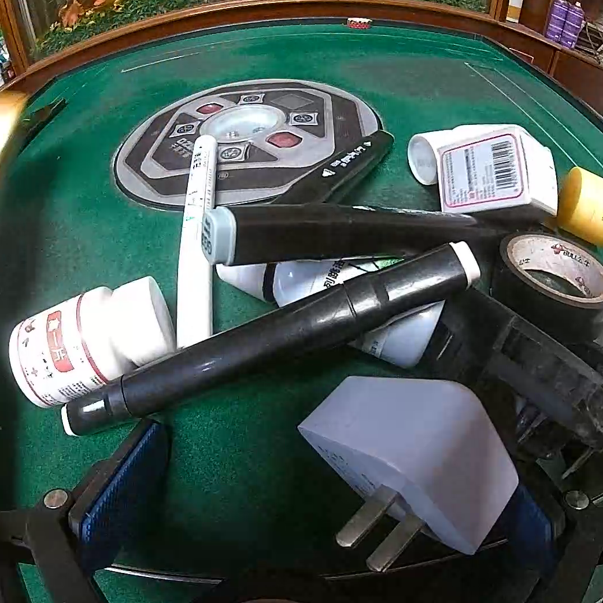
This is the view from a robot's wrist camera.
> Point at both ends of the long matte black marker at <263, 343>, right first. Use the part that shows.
<465, 260> and <62, 425>
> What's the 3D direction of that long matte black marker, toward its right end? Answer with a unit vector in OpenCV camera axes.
x=0.92, y=-0.38, z=-0.07
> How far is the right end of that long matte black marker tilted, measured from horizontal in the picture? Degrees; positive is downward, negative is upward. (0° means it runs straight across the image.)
-22
